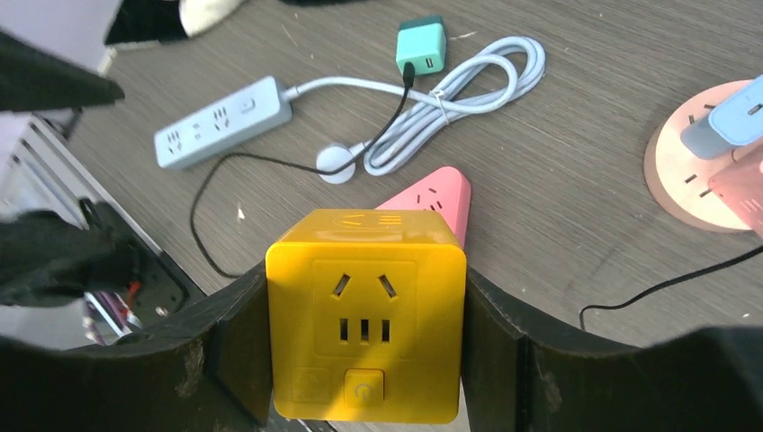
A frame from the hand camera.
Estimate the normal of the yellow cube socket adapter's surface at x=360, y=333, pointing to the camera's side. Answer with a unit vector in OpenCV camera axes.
x=-0.01, y=0.01, z=-1.00

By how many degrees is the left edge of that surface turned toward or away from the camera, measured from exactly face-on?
4° away from the camera

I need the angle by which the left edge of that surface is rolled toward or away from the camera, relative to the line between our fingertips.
1° away from the camera

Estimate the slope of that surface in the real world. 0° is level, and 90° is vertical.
21°

